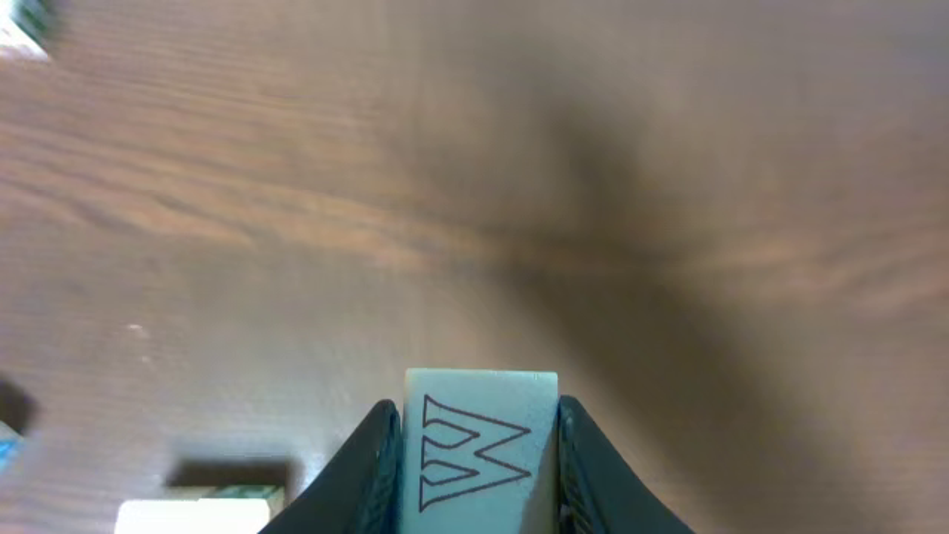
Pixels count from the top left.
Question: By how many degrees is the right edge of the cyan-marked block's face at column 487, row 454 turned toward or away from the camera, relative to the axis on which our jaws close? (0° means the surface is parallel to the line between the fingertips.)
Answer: 2 degrees away from the camera

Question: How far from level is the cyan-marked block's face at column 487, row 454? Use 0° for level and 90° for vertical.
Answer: 9 degrees

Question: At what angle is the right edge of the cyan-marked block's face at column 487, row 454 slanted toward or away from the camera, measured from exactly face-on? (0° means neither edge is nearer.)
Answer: 3 degrees away from the camera

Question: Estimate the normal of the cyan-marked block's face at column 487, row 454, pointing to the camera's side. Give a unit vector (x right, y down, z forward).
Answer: x=0.03, y=-0.37, z=-0.93

